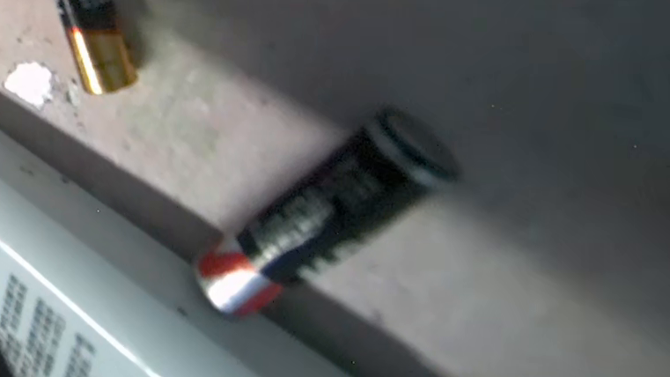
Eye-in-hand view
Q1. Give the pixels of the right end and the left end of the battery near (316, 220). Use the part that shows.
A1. (431, 131) and (211, 302)

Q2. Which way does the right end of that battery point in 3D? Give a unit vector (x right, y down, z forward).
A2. [0.66, -0.62, -0.42]

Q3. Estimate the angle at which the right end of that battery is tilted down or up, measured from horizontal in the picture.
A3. Up by 38°.

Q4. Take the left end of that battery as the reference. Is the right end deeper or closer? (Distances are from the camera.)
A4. Closer.

